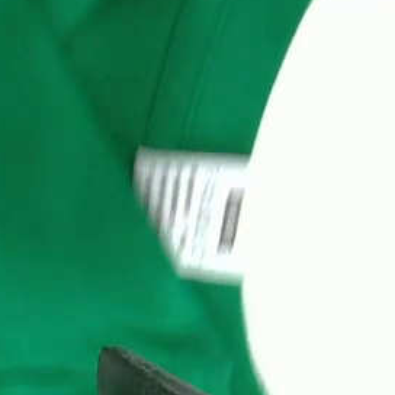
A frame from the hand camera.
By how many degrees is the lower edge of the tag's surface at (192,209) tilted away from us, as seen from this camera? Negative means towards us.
19

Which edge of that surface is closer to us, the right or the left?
Left

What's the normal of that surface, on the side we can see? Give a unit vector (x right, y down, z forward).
[0.16, 0.31, -0.94]

